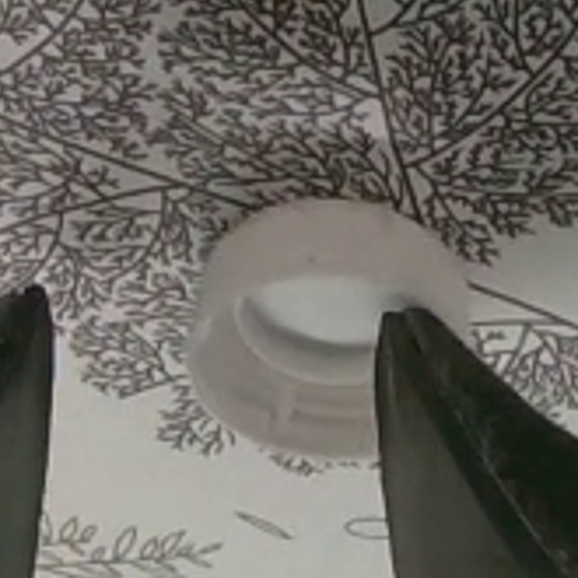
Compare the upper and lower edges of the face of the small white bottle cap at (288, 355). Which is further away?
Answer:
lower
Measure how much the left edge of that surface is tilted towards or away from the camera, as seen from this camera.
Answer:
away by 8°
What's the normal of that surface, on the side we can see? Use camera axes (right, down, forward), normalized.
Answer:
[-0.10, 0.63, -0.77]
